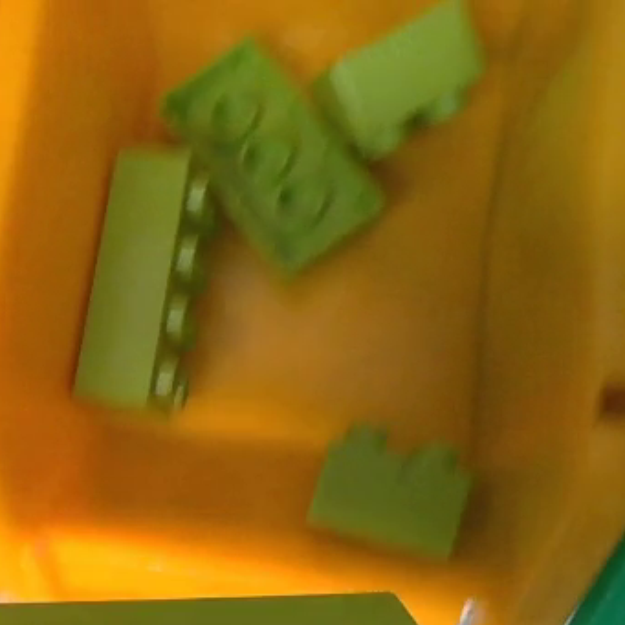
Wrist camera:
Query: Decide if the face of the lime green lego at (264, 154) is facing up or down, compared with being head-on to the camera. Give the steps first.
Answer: Normal (right, down, forward): [-0.03, -0.19, -0.98]
Result: up
